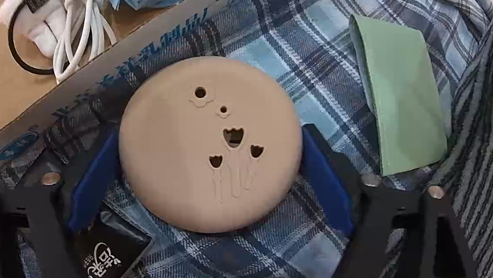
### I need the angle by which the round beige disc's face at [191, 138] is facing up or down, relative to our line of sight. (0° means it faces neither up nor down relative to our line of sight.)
up by 12°

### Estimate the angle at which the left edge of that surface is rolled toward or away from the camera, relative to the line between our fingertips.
away from the camera by 1°

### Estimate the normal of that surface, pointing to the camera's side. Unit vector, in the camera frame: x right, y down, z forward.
x=0.13, y=-0.21, z=-0.97

